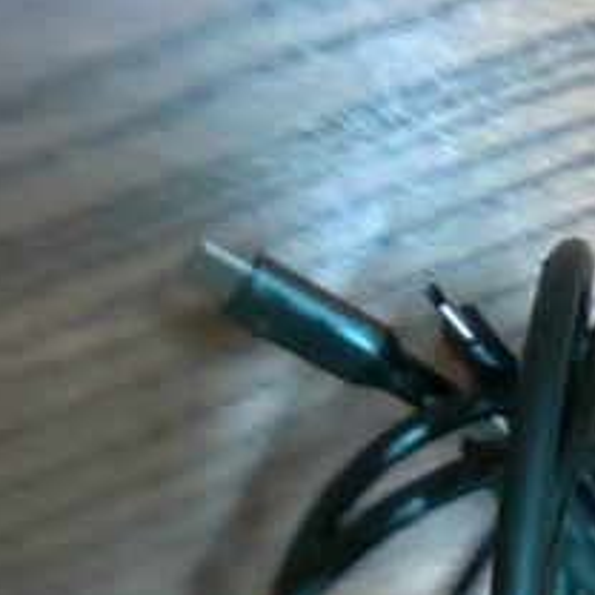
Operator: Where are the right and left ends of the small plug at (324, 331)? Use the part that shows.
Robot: (451, 399) and (187, 258)
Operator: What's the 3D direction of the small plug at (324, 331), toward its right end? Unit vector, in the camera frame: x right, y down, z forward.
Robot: (0.88, 0.47, 0.04)
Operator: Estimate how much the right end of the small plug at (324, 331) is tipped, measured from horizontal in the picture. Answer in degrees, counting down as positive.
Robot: 28
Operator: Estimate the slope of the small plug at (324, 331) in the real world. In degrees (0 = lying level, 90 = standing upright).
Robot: 3°
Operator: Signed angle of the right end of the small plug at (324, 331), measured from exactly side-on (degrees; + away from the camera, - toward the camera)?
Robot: 5
